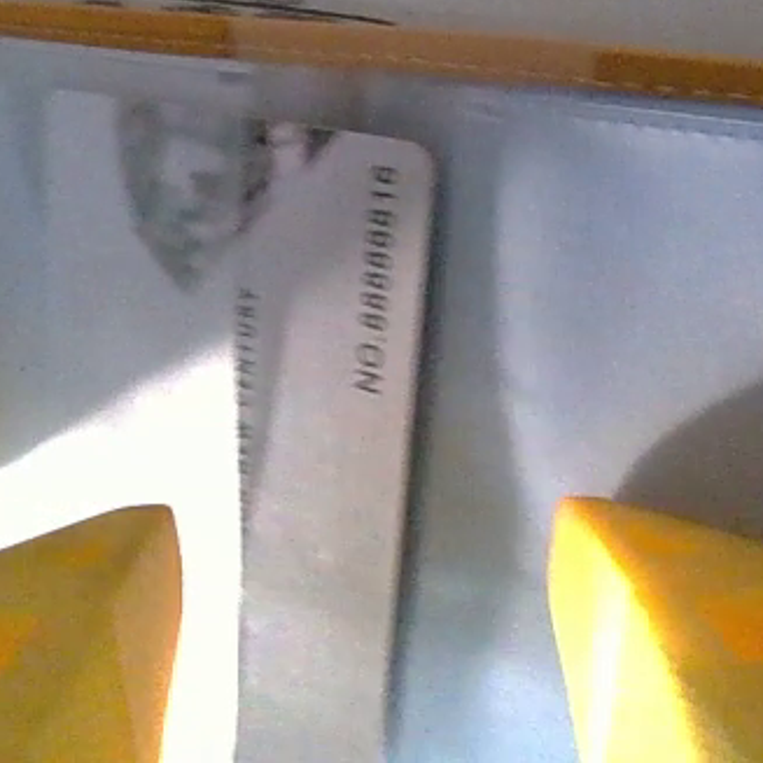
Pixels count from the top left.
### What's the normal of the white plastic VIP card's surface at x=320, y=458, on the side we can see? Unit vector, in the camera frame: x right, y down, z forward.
[-0.42, 0.31, -0.85]

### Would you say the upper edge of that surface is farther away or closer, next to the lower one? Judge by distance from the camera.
closer

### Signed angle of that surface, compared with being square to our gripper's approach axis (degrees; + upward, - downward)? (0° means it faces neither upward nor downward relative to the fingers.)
17

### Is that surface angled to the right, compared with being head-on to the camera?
no

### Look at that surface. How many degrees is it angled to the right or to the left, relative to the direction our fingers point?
27 deg to the left

